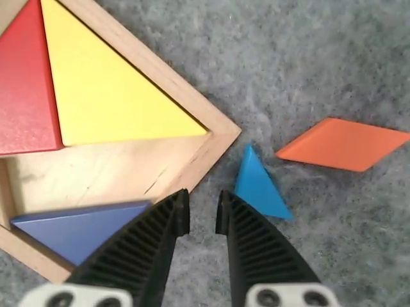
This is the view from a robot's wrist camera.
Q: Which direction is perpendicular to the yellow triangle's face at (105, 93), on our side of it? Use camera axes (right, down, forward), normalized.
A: [0.08, 0.15, -0.99]
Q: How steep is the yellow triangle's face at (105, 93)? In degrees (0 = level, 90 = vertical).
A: 1°
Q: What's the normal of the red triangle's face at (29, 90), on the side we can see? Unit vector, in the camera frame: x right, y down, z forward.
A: [0.06, 0.14, -0.99]
